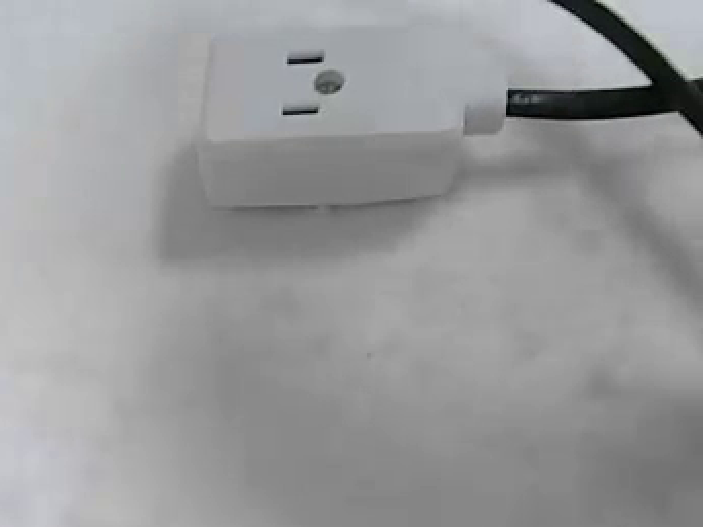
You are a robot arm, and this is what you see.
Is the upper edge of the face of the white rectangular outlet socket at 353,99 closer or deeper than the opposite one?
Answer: deeper
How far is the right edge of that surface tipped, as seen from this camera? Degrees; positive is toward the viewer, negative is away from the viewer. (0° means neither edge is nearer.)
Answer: 1
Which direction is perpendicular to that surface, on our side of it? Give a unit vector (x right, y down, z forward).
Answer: (0.01, -0.52, -0.86)
